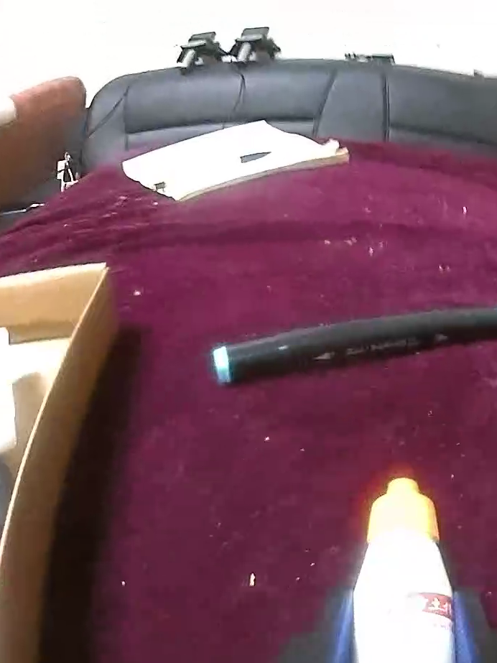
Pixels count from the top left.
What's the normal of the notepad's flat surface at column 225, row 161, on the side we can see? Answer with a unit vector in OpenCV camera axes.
[-0.08, -0.75, -0.66]

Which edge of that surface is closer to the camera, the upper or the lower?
The lower edge.

